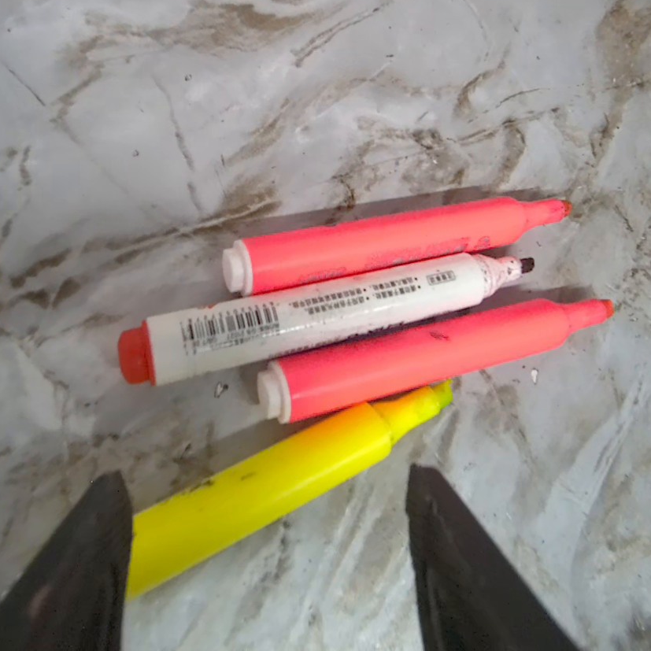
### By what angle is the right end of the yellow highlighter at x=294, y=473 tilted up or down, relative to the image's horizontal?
Up by 29°.

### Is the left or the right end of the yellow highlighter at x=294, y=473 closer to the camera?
Left.

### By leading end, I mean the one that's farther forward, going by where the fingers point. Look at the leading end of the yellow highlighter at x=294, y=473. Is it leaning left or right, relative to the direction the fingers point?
Right.

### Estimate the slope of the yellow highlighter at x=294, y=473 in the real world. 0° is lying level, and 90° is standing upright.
0°.

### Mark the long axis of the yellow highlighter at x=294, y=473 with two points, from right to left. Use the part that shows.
x=451, y=387 and x=120, y=568

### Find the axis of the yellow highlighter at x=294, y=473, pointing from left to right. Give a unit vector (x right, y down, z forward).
x=0.87, y=-0.37, z=0.33

